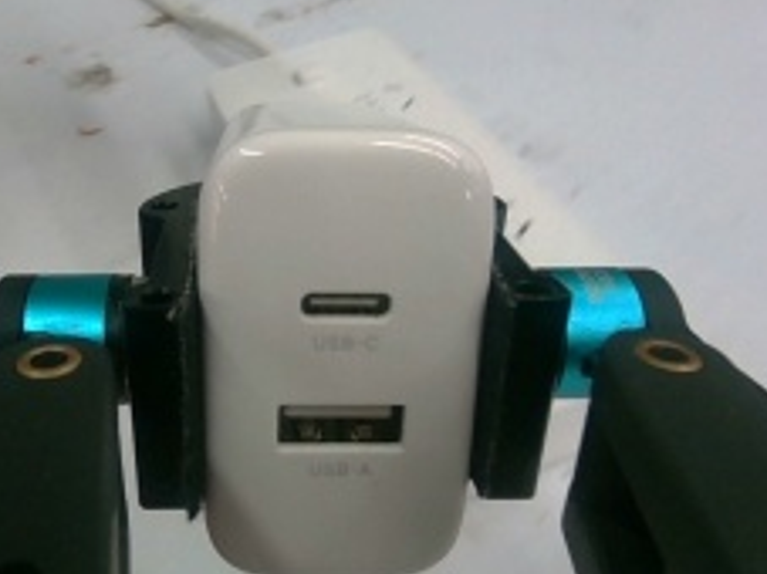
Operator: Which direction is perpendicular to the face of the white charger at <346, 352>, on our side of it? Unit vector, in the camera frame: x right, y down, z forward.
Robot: (0.14, 0.23, -0.96)
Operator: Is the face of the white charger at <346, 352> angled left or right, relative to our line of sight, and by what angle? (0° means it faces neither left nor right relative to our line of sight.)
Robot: Right by 5°
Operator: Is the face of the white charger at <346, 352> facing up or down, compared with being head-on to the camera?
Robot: Down
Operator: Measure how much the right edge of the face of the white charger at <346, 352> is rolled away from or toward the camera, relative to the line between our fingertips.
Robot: Toward by 2°
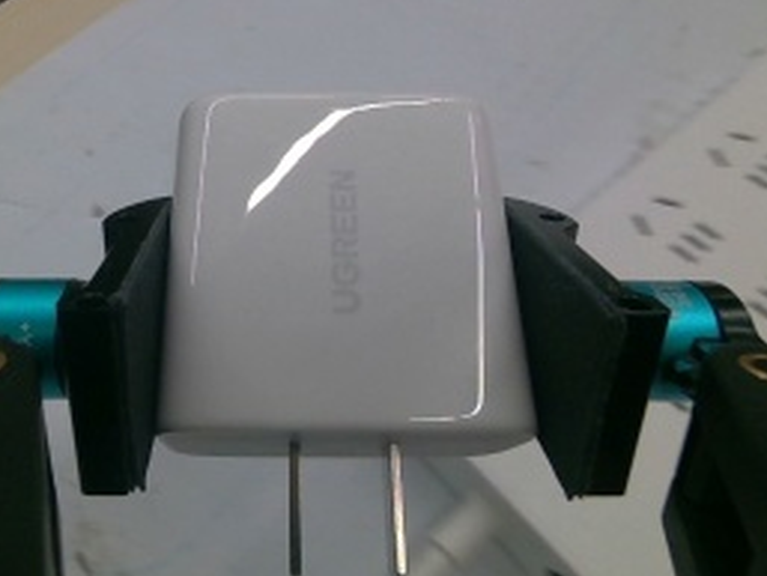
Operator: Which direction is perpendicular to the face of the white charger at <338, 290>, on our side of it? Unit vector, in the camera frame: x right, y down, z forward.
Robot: (0.08, -0.31, -0.95)
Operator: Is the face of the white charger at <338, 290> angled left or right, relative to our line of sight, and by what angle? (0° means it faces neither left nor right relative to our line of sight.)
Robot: Right by 1°
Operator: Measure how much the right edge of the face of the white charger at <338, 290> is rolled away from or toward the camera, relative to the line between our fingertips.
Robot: Toward by 4°
